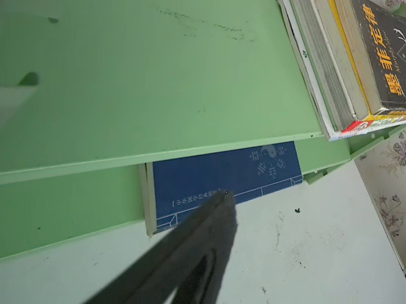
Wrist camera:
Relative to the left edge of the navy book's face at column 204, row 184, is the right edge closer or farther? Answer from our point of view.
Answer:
farther
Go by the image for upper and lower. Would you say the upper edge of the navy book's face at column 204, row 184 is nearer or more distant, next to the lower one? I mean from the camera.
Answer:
more distant
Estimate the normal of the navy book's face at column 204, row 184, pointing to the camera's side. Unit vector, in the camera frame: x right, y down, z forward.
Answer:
(0.51, -0.31, -0.80)
